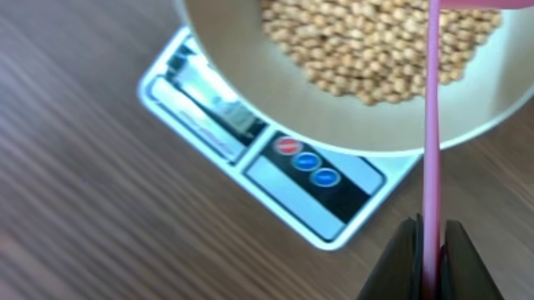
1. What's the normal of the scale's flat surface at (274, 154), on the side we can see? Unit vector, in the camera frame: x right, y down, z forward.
[-0.35, 0.24, -0.90]
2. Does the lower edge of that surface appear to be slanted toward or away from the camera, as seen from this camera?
away
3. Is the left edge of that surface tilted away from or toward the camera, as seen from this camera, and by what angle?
away by 21 deg
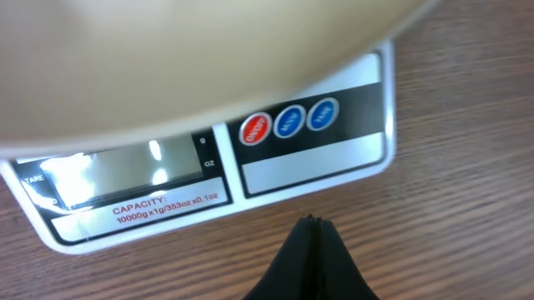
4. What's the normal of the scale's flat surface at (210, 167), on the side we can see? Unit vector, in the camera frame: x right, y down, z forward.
[0.13, 0.41, -0.90]
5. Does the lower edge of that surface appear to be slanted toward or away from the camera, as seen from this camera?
away
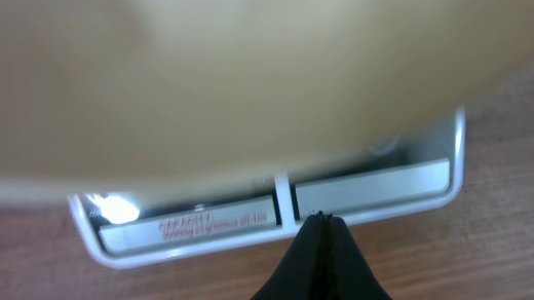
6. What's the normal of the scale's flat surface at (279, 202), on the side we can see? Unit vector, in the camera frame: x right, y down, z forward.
[-0.01, 0.39, -0.92]
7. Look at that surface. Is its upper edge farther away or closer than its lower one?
closer
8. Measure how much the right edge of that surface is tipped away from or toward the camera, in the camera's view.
away by 2 deg
